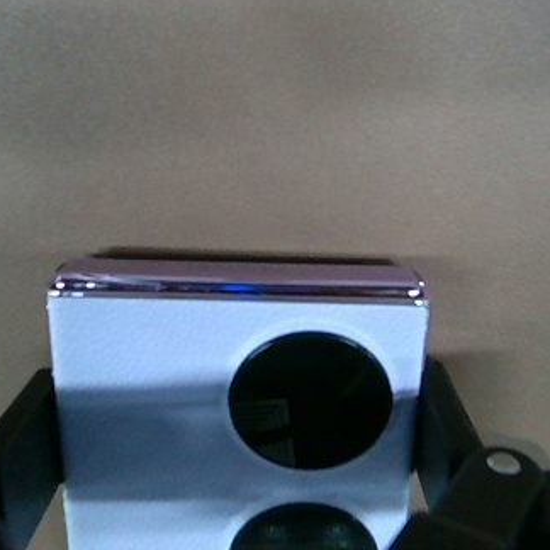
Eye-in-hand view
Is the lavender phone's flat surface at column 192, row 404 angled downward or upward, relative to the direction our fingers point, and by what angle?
5° downward
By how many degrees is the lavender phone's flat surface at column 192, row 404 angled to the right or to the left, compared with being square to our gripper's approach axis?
3° to the left
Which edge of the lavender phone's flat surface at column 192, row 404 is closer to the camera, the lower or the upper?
The upper edge
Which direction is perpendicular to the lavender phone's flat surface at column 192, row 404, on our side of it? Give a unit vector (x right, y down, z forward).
[-0.06, 0.38, -0.92]
